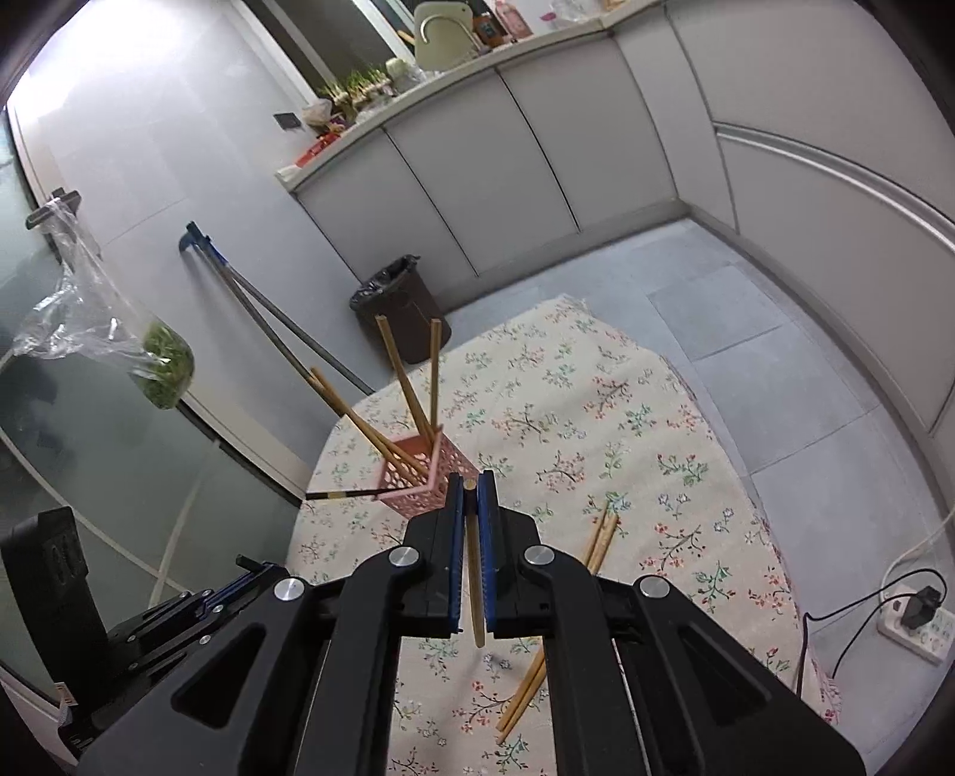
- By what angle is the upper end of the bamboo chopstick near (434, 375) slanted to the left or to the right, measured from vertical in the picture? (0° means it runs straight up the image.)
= 1 degree right
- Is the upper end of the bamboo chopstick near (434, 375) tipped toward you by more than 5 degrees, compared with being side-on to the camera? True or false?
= true
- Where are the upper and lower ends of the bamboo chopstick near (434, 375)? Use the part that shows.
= (436, 318) and (433, 433)
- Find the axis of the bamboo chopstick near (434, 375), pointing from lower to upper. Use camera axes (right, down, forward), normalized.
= x=0.06, y=-0.94, z=-0.34
